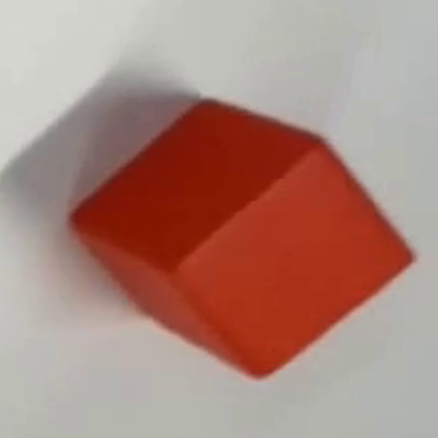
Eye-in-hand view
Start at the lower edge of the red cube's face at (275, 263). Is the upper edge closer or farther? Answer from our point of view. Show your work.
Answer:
Normal (right, down, forward): x=0.52, y=0.33, z=-0.79
Result: closer
